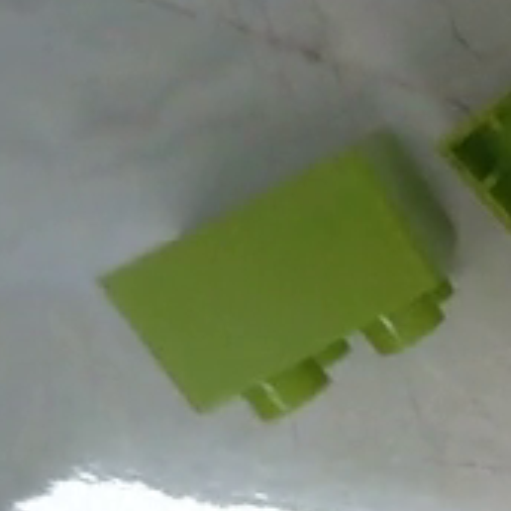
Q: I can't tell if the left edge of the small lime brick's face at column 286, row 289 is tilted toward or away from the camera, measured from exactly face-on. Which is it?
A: Away.
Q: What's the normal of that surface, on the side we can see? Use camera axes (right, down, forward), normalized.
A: (-0.24, 0.16, -0.96)
